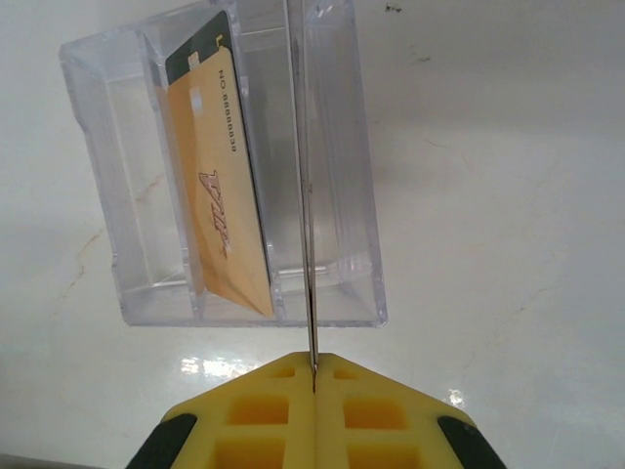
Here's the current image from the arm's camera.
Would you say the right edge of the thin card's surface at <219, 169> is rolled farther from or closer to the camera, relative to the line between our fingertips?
Closer to the camera
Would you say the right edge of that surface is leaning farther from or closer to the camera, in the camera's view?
Closer to the camera
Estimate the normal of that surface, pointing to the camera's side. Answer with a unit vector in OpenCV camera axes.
x=-0.74, y=0.23, z=-0.63
